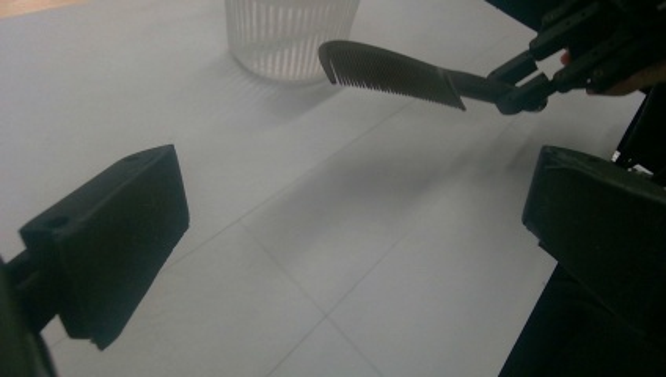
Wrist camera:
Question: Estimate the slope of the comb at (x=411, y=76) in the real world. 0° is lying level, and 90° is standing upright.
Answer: 10 degrees

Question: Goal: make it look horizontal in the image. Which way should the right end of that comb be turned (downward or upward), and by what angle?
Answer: turn it 12 degrees up

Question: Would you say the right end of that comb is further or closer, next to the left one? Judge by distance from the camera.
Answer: further

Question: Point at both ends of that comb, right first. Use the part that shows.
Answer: (x=510, y=98) and (x=318, y=57)

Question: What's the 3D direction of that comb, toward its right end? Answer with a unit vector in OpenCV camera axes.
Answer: (0.90, 0.03, 0.43)

